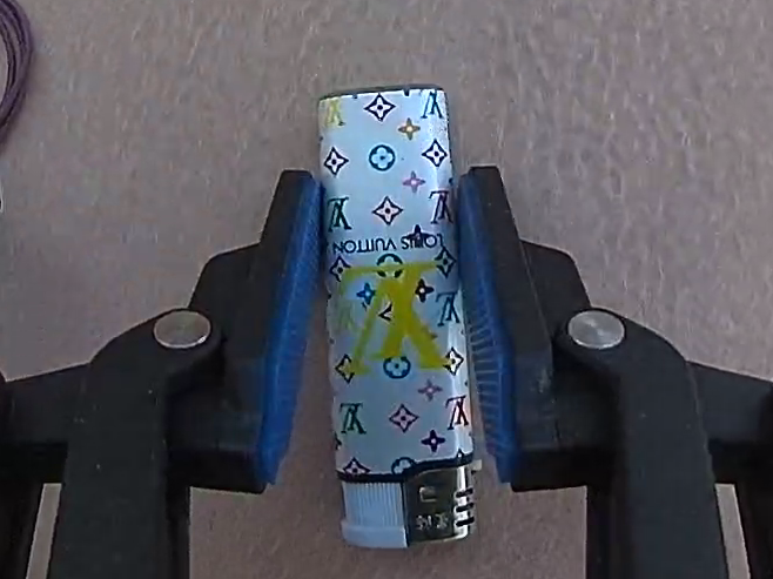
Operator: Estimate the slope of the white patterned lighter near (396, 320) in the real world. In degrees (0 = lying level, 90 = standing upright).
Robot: 2 degrees
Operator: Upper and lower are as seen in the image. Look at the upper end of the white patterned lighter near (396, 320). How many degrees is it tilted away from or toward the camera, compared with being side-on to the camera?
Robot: Toward by 4 degrees
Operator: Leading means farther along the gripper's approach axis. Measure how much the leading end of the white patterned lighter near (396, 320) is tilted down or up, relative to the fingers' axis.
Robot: Up by 54 degrees
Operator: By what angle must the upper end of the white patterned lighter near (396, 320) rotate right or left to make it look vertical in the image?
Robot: Turn it right by 4 degrees
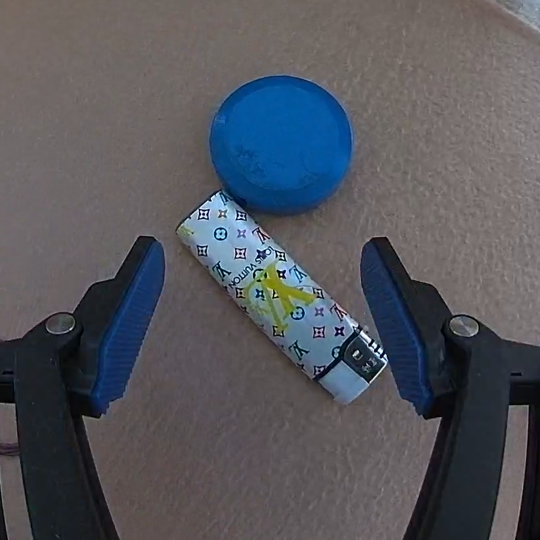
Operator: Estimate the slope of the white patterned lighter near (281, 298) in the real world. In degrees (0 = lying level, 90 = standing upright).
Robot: 0 degrees
